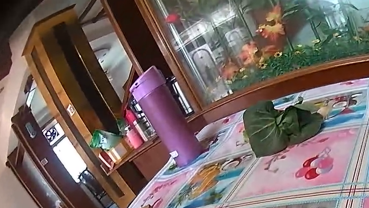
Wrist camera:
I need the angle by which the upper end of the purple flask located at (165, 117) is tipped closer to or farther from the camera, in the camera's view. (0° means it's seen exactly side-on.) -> closer to the camera by 2°
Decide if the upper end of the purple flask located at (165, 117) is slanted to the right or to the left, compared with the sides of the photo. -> to the left
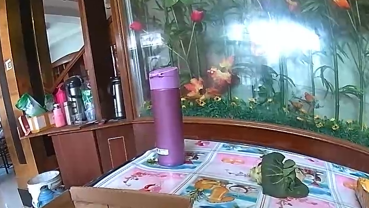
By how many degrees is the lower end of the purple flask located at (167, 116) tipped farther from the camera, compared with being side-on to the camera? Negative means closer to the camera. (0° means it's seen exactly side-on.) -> 7
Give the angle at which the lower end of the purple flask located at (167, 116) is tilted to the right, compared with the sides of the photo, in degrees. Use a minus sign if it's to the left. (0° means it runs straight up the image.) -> 6
